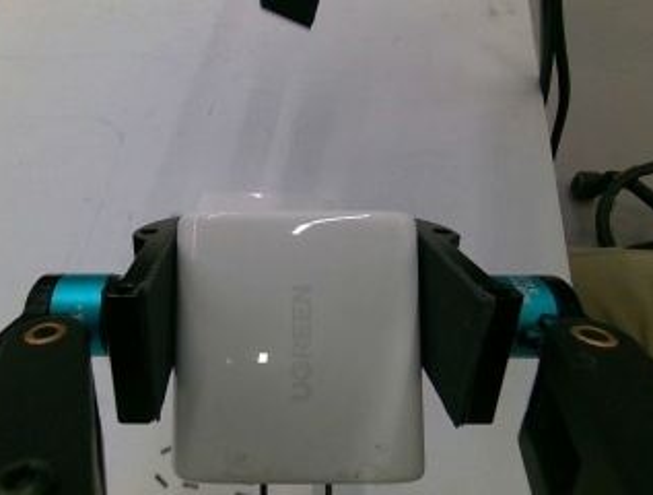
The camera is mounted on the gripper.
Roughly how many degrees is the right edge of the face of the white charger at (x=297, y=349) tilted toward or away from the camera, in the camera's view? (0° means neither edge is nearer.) 4 degrees away.
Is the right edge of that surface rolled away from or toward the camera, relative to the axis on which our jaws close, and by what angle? 2 degrees toward.
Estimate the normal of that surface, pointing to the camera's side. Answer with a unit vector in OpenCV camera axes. [0.12, -0.15, -0.98]
